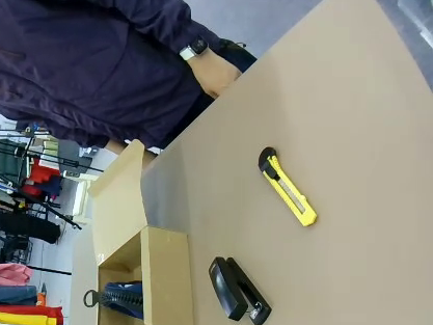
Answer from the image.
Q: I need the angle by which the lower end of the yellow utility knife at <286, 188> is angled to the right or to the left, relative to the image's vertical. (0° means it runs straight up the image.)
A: To the right by 37°
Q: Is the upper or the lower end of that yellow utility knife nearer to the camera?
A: The lower end
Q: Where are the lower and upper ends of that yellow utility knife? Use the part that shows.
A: <312, 223> and <258, 153>
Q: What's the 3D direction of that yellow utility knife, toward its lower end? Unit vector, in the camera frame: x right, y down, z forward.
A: [0.39, 0.57, -0.73]
